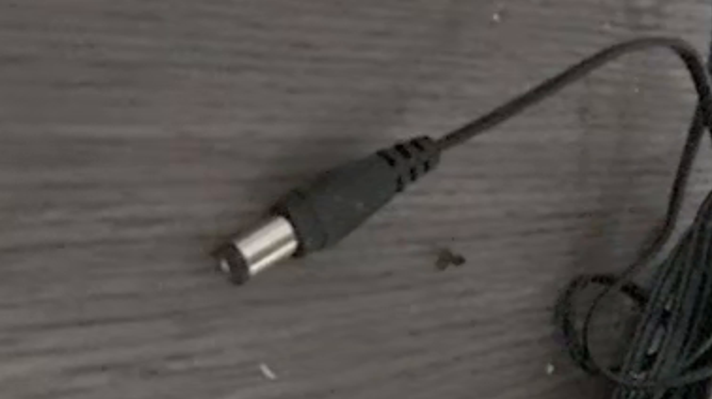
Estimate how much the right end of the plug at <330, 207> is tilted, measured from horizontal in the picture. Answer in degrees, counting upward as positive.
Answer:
31
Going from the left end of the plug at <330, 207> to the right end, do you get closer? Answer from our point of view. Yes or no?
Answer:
No.
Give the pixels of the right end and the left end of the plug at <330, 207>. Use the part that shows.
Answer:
<438, 142> and <221, 271>
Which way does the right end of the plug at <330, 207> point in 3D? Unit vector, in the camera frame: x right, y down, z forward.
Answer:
[0.76, -0.42, 0.50]
